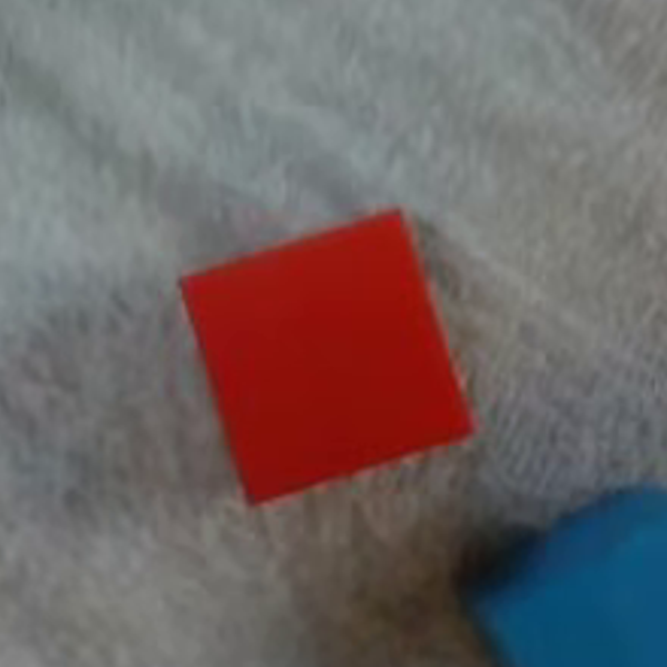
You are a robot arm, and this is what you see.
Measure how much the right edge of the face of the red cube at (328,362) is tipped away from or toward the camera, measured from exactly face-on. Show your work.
Normal (right, down, forward): [0.07, 0.00, -1.00]
Result: away from the camera by 4°

